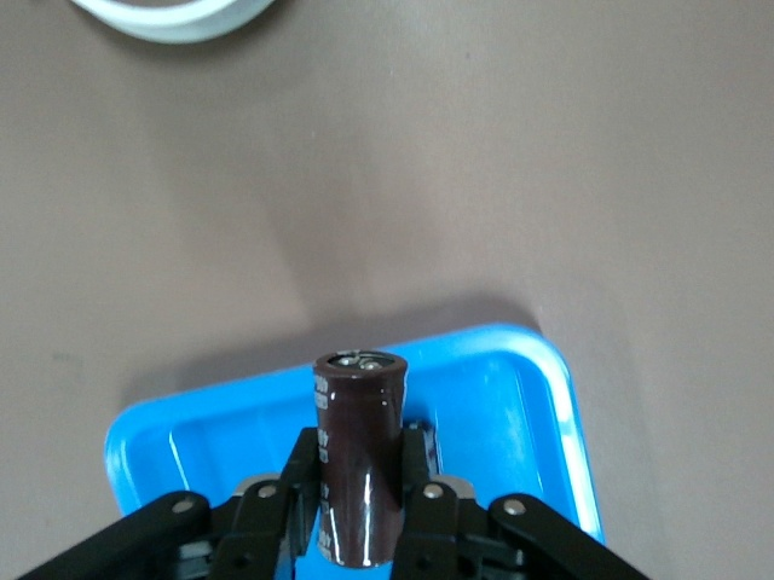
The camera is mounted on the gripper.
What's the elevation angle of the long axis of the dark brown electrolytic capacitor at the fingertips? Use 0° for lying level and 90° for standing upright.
4 degrees.

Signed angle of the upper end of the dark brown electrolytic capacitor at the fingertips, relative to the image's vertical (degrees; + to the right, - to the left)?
0

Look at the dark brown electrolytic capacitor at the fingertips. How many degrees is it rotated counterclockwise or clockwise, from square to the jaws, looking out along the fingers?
1 degree CW.

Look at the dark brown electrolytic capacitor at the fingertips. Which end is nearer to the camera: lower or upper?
Upper.

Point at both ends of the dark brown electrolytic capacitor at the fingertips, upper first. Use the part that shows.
<359, 350> and <359, 567>

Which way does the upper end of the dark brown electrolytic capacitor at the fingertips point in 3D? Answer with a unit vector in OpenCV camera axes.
[0.01, -1.00, -0.09]

